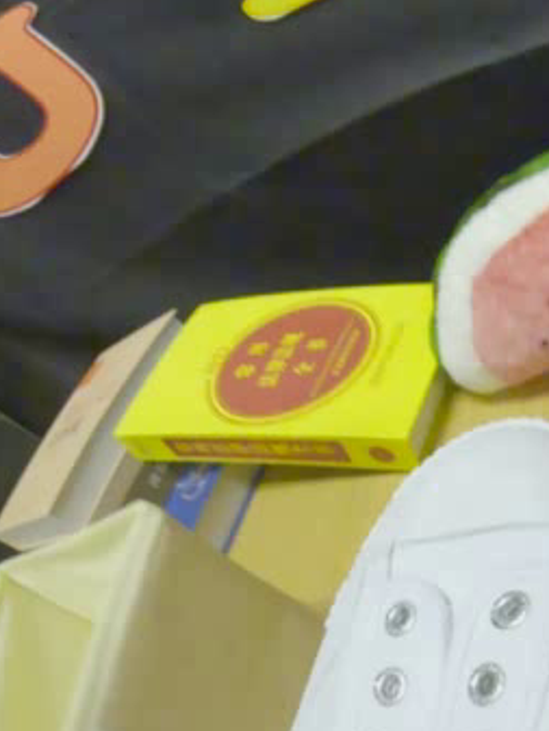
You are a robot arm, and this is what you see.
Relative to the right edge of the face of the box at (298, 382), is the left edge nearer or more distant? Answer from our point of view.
more distant
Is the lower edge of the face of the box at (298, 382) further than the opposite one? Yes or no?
no
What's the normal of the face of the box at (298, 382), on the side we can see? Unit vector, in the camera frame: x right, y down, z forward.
[-0.42, -0.67, -0.60]
